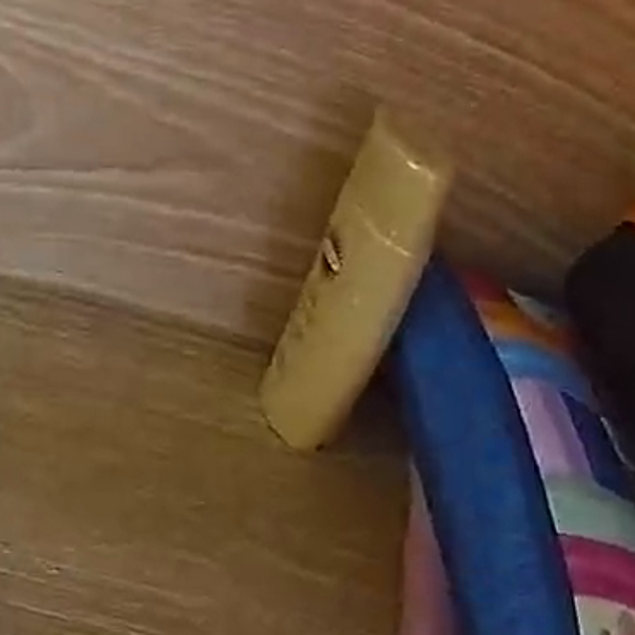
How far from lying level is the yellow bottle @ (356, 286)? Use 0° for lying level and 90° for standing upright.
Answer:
89°.
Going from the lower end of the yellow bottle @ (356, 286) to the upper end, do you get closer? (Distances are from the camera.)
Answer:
Yes.
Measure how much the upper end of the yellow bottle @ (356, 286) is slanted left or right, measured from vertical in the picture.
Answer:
Right by 23°.
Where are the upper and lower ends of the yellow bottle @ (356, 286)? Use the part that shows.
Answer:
(416, 127) and (284, 441)
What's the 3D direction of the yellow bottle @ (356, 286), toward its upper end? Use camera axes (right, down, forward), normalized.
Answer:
(0.39, -0.81, -0.44)
